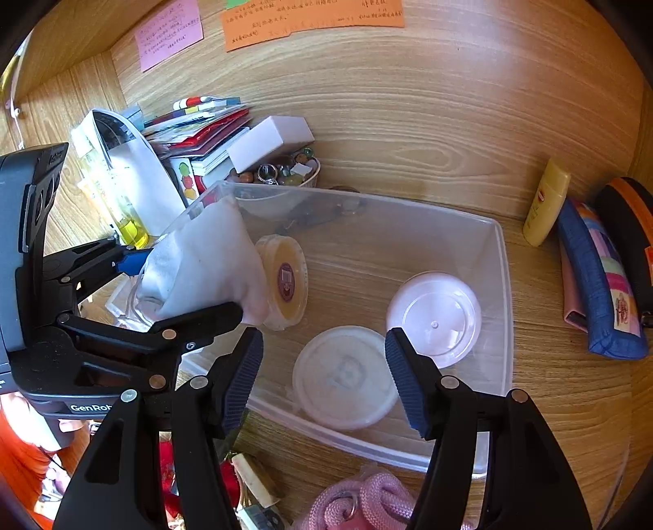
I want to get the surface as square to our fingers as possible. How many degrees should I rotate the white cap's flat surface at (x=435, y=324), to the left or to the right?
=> turn it right by 22°
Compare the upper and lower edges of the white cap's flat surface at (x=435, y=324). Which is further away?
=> lower
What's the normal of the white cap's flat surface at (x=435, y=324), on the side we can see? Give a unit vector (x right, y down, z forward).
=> x=-0.36, y=0.11, z=-0.93
